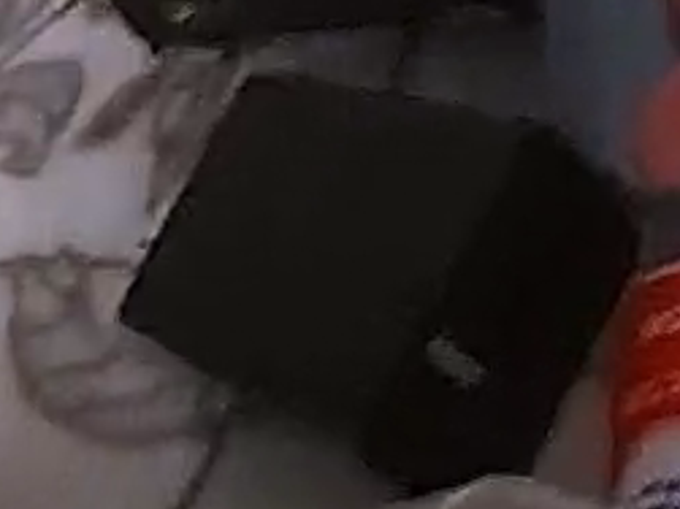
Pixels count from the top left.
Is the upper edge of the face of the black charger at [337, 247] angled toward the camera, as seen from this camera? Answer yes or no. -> No
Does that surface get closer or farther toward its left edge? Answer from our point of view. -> Farther
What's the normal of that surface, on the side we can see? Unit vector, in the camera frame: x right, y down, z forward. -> x=-0.59, y=-0.45, z=-0.67
